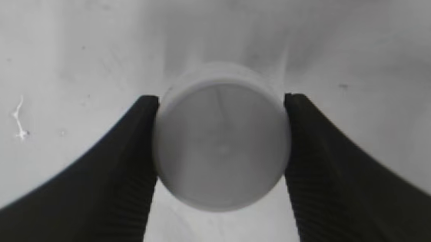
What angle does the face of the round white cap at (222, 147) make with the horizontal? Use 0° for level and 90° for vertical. 5°
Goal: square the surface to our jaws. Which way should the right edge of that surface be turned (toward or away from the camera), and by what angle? turn it 3° away from the camera
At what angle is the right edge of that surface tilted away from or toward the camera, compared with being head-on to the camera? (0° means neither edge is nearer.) 2° toward
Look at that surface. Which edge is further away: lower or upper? lower
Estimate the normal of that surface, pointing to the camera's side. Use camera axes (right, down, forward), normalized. x=-0.05, y=0.34, z=-0.94
